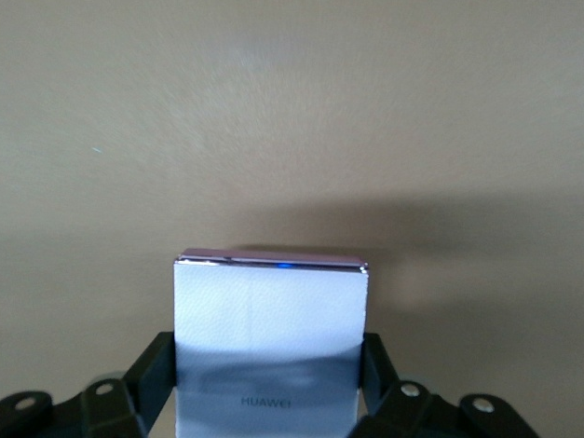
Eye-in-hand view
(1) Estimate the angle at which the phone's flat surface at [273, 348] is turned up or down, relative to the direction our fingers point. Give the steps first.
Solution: Normal (right, down, forward): [-0.03, 0.13, -0.99]
Fingers: [0.00, -0.12, 0.99]
Result: 0 degrees
